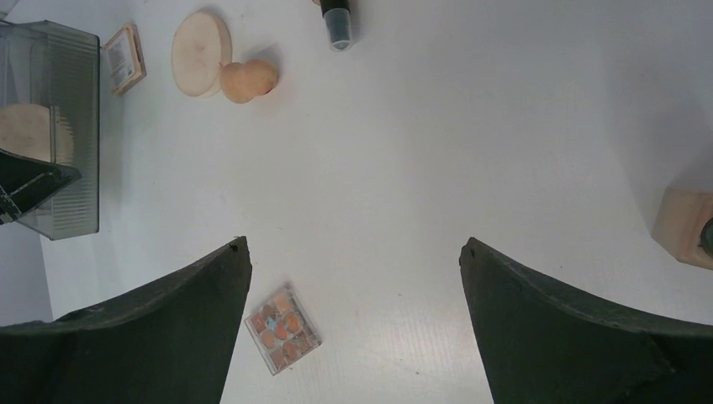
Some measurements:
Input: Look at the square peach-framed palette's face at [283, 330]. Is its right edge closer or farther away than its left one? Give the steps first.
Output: Normal (right, down, forward): x=-0.51, y=0.05, z=-0.86
Result: Closer.
